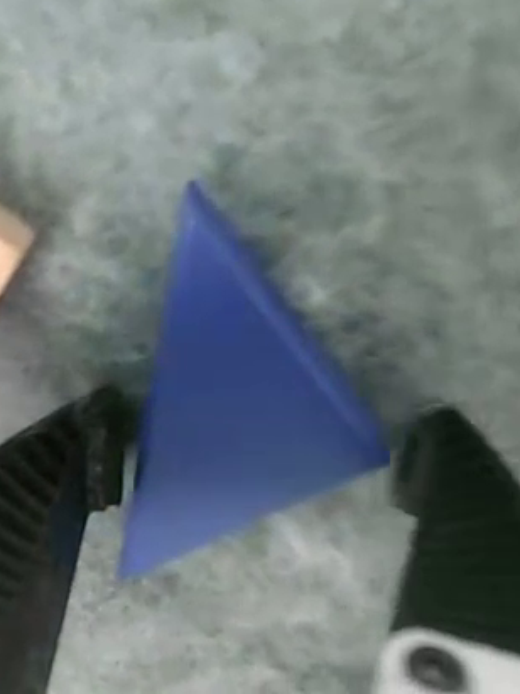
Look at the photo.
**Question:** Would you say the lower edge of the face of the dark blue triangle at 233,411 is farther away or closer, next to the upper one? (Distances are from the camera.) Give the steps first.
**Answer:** Normal (right, down, forward): (0.09, 0.53, -0.85)
Result: Farther away

